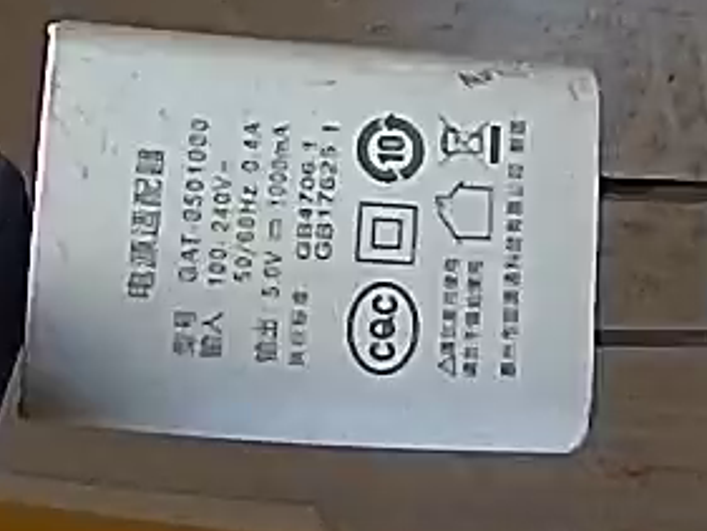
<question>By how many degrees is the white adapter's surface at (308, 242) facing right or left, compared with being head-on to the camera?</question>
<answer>right by 6°</answer>
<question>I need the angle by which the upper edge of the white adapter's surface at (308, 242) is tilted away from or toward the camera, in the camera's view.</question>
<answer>toward by 1°</answer>
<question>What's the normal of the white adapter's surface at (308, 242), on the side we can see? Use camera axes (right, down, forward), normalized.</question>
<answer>[0.14, 0.03, -0.99]</answer>
